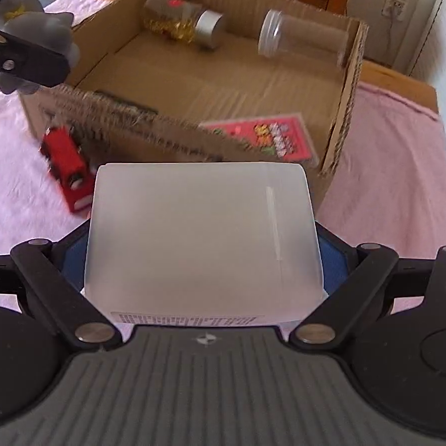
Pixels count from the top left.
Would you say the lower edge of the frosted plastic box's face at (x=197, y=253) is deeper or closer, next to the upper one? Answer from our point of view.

closer

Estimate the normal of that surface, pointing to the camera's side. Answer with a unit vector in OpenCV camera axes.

(0.04, -0.26, -0.97)

